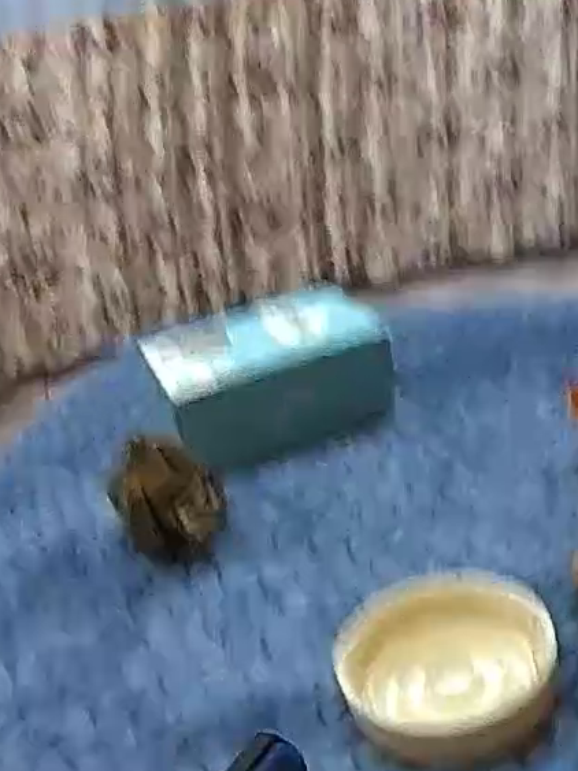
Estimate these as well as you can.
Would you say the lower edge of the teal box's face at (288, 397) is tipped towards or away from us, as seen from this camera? Away.
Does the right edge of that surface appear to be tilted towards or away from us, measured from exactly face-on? Away.
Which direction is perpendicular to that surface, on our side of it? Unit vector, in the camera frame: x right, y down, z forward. (0.33, 0.23, -0.91)
